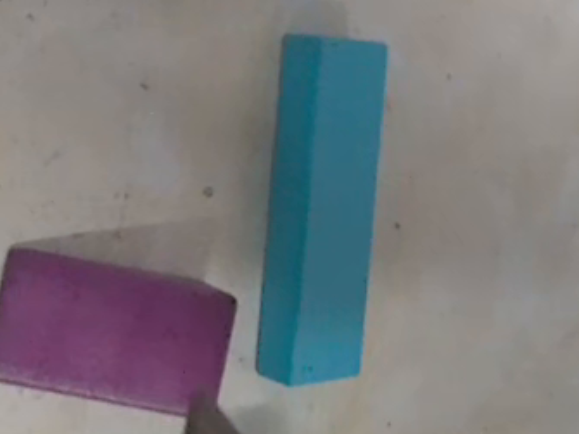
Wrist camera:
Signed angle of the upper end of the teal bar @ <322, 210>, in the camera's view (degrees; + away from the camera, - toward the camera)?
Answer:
-6
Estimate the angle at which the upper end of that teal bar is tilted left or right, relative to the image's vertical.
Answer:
Right by 5°
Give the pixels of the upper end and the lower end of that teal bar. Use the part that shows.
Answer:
<338, 37> and <305, 387>
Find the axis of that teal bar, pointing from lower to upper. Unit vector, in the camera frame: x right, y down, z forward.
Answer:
x=0.11, y=-0.99, z=-0.11
